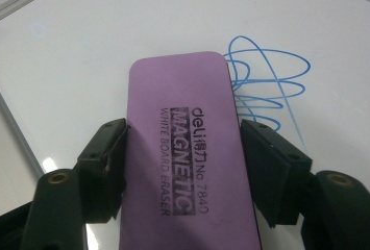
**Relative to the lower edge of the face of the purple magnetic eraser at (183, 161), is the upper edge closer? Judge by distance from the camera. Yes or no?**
No

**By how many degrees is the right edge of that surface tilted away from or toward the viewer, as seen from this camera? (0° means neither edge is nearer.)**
0 degrees

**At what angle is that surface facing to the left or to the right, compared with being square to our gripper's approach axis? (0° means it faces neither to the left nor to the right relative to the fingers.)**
8 degrees to the left

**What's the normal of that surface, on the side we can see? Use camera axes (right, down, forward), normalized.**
x=0.00, y=-0.35, z=-0.94

